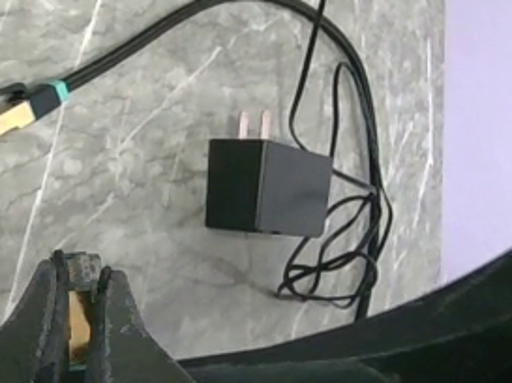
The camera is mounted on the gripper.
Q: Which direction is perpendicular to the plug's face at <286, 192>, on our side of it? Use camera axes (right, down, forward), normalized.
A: (0.85, 0.09, -0.52)
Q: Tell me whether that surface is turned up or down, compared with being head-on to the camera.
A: down
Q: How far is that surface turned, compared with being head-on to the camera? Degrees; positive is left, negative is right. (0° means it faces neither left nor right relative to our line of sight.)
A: -61
